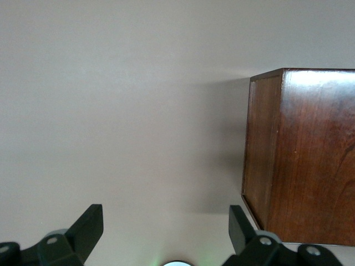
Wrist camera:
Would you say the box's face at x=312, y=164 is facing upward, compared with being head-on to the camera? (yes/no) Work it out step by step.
Normal (right, down, forward): [-0.06, 0.17, -0.98]
Result: no
